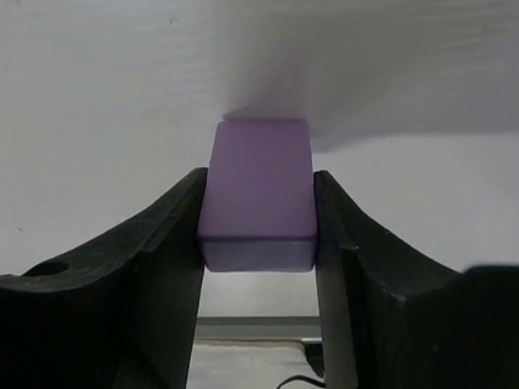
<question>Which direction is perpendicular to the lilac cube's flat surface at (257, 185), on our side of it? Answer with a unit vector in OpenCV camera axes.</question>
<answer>[-0.03, -0.70, -0.72]</answer>
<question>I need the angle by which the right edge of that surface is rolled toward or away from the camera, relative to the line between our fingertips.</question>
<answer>0°.</answer>
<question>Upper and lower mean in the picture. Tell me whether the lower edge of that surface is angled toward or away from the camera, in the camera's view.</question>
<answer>Toward.</answer>
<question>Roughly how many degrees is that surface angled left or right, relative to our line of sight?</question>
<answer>Left by 2°.</answer>
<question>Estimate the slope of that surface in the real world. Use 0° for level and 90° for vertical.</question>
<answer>76°.</answer>
